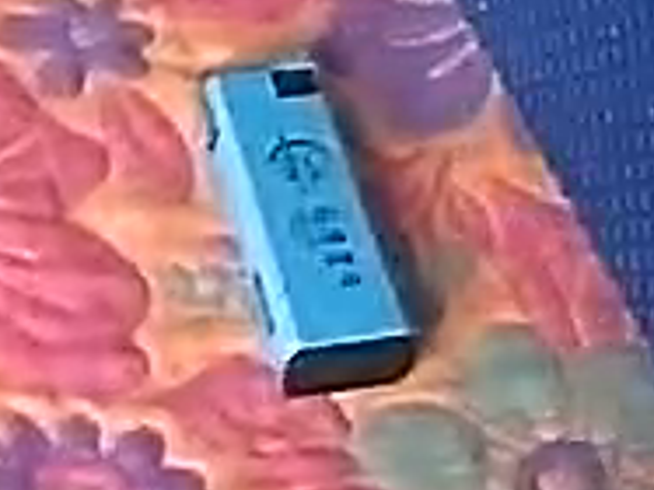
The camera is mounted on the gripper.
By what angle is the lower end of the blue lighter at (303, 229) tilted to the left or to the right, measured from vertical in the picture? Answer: right by 17 degrees
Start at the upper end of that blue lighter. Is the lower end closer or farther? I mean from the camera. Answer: closer
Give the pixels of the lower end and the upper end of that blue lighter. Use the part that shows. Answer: (354, 399) and (249, 58)
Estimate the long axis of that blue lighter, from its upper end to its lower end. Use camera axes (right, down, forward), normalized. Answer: (0.26, 0.74, -0.62)
